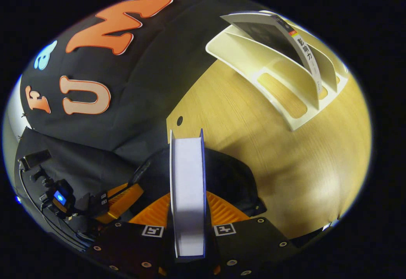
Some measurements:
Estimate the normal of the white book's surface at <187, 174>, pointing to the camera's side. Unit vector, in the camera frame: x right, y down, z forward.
[0.08, -0.34, -0.94]

